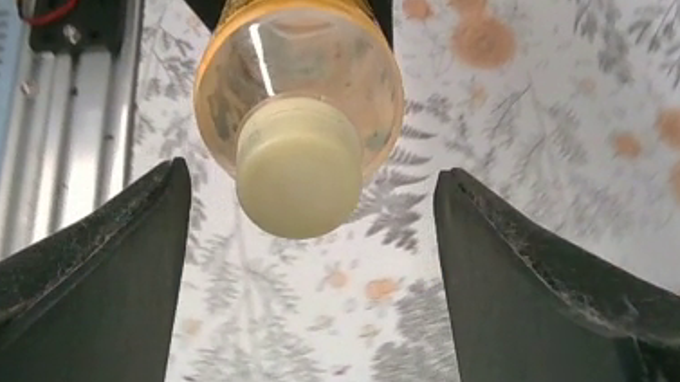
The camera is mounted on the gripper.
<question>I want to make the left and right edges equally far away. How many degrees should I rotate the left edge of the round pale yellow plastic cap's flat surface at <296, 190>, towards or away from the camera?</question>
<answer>turn it 4 degrees away from the camera</answer>
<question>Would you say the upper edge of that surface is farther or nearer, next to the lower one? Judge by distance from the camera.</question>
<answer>nearer</answer>
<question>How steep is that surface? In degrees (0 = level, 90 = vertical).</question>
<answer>50 degrees</answer>
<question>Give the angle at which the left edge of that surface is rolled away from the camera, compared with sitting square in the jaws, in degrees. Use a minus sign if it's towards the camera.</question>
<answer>-5</answer>
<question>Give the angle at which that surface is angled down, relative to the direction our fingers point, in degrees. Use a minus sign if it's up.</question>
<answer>-28</answer>
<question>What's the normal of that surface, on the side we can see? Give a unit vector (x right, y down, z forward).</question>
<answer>x=0.11, y=0.50, z=-0.86</answer>
